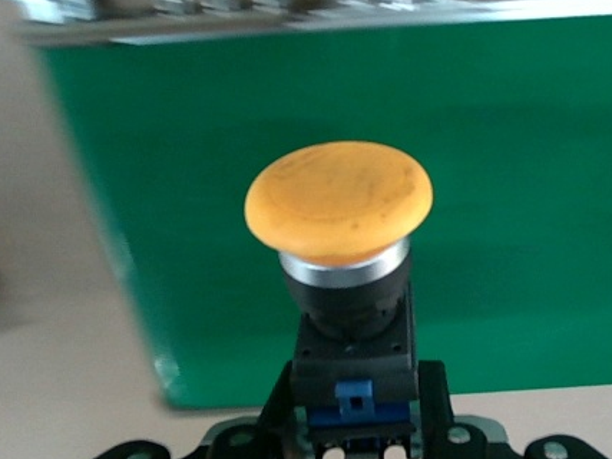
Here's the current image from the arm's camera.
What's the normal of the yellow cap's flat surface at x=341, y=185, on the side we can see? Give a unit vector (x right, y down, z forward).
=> x=-0.15, y=-0.74, z=-0.66
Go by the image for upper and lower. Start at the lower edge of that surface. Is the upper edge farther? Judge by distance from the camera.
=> yes
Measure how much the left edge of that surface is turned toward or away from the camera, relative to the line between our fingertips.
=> away by 2°
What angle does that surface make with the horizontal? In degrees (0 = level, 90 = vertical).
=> 80°
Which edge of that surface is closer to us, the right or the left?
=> right
